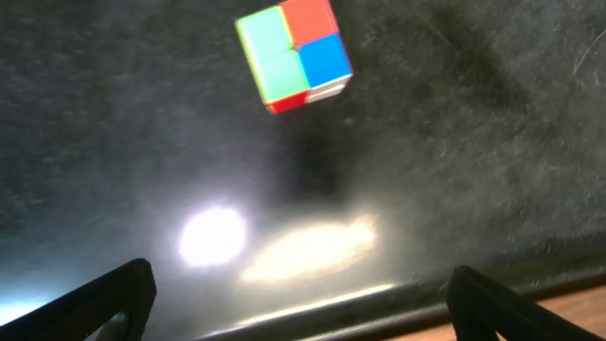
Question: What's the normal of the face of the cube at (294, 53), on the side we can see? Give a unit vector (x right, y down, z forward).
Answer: (0.01, 0.06, -1.00)

